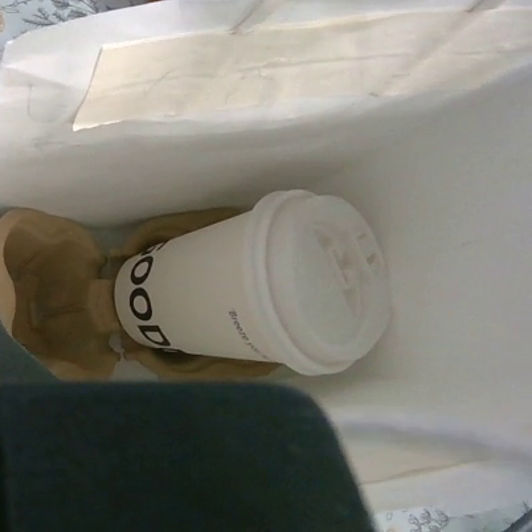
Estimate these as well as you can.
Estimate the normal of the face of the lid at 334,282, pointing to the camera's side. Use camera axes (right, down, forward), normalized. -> [0.65, -0.15, -0.75]
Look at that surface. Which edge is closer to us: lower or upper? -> Lower
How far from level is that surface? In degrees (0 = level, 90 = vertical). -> 1 degree
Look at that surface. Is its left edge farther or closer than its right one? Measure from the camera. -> Closer
